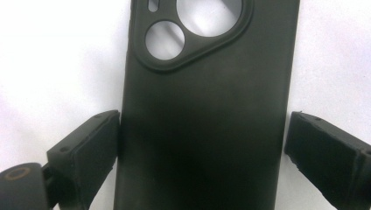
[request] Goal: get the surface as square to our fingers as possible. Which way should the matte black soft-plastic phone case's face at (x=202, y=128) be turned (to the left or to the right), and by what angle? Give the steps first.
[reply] Normal (right, down, forward): [-0.03, 0.08, -1.00]
Fingers: [-0.01, -0.31, 0.95]
Result: turn it right by 2°
